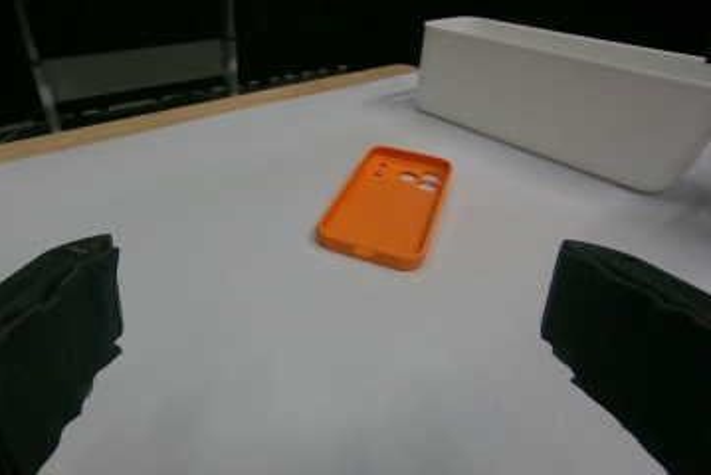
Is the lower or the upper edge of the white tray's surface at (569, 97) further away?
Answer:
The lower edge
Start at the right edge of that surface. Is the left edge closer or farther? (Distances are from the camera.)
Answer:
Farther
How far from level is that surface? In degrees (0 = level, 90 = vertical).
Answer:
87 degrees
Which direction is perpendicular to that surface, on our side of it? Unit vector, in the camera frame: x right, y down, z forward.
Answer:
(-0.69, 0.39, -0.61)
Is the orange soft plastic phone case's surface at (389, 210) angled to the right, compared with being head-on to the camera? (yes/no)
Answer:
Yes
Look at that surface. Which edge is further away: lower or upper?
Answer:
The upper edge
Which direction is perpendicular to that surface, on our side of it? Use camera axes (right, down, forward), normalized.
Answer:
(0.12, -0.80, -0.59)
